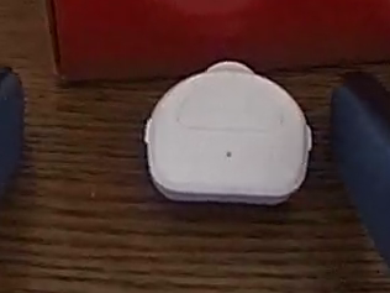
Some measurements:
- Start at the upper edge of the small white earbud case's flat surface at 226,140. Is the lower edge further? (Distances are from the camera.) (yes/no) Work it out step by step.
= Normal (right, down, forward): (0.06, -0.51, -0.86)
Result: no
